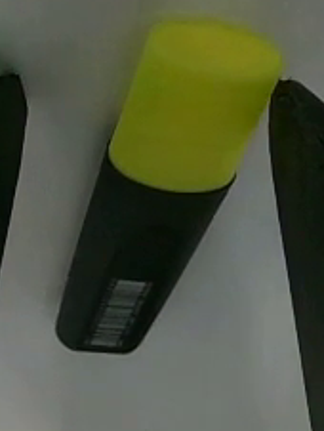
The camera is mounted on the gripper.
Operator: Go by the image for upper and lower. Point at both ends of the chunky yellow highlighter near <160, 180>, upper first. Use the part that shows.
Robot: <224, 20> and <90, 356>
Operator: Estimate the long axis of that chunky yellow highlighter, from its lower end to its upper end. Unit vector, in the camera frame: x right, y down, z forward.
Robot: [0.26, -0.62, -0.74]
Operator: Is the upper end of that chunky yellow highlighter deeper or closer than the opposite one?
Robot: Closer.
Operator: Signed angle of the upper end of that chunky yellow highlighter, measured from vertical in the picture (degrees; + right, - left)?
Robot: 22
